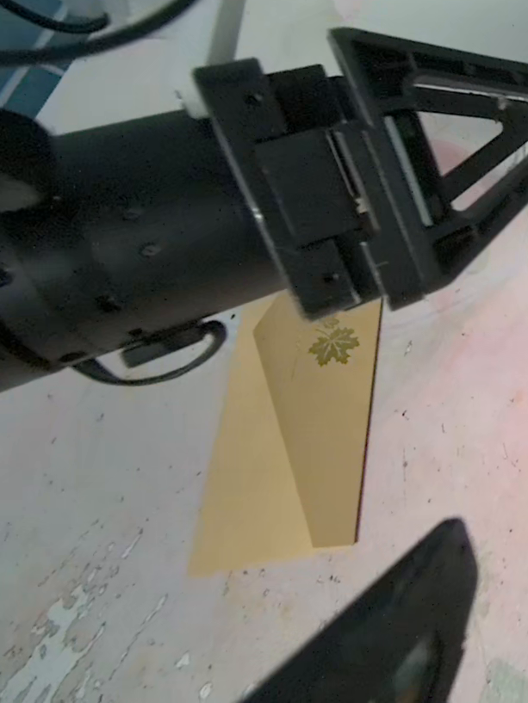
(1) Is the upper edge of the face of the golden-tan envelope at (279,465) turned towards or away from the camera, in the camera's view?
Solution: away from the camera
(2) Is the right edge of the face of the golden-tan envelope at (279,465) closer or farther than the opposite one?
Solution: closer
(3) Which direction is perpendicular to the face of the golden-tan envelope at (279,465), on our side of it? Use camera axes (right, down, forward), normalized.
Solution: [-0.78, -0.24, -0.59]
